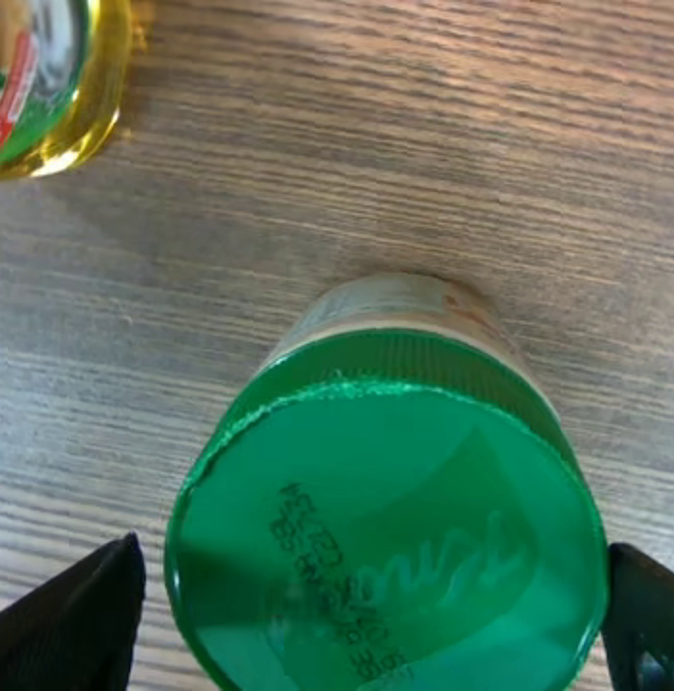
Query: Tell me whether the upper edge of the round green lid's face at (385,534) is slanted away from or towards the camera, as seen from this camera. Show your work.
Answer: Normal (right, down, forward): [-0.08, 0.21, -0.97]
Result: Towards the camera.
